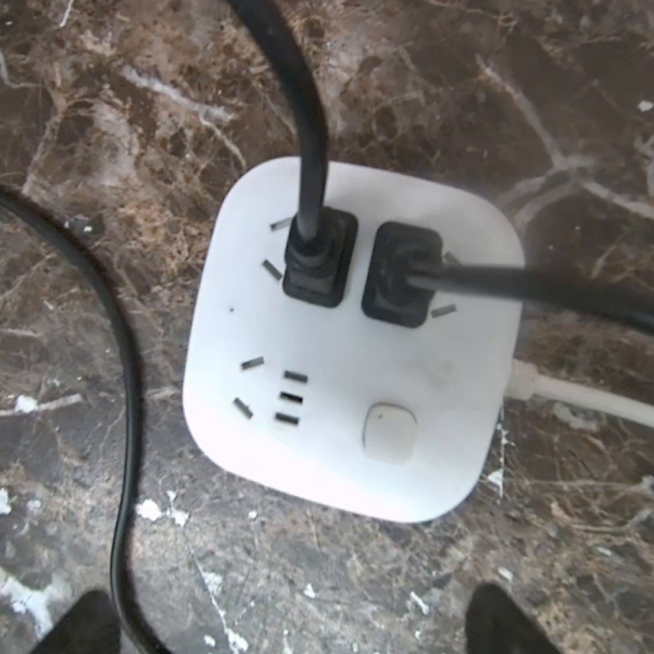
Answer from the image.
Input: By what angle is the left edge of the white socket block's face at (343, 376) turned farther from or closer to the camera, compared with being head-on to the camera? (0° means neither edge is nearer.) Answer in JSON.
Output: {"direction": "farther", "degrees": 3}
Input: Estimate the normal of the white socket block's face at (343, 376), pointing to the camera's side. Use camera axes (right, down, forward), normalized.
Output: x=-0.08, y=0.01, z=-1.00
